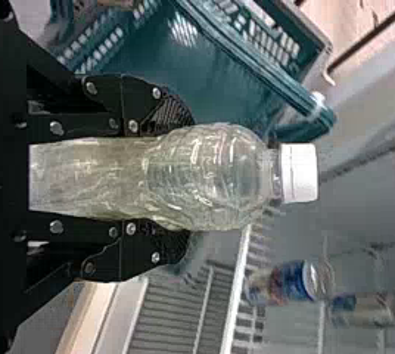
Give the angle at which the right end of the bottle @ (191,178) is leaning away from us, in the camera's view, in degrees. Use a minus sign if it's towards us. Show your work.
Ends: right (316,173); left (29,185)
Axis, left to right (right, down, forward): [1.00, -0.04, -0.06]
Result: -5
